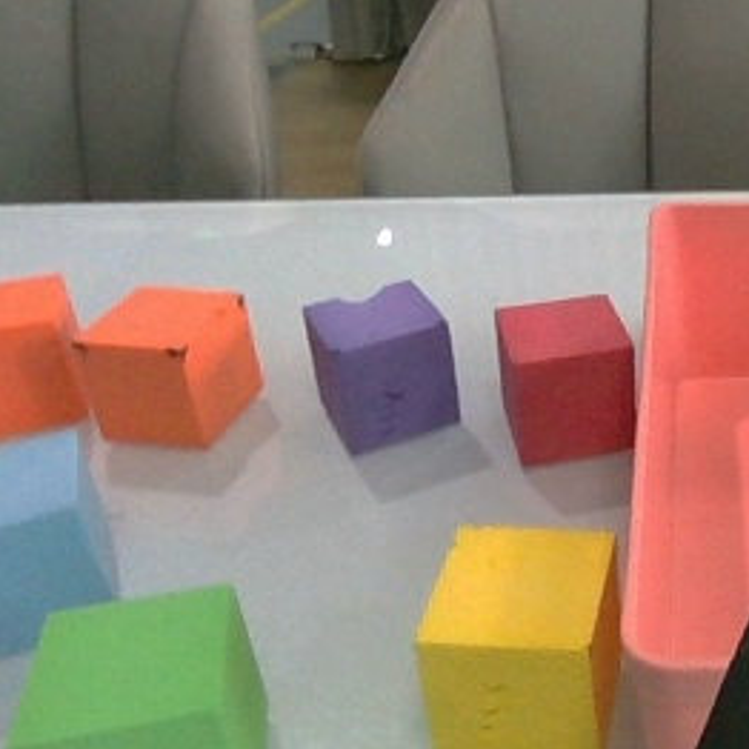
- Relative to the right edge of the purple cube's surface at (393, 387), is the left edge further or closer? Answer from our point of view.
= closer
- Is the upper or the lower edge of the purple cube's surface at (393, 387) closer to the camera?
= the upper edge
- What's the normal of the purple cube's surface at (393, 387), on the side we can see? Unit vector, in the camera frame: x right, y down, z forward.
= (0.32, 0.46, -0.83)
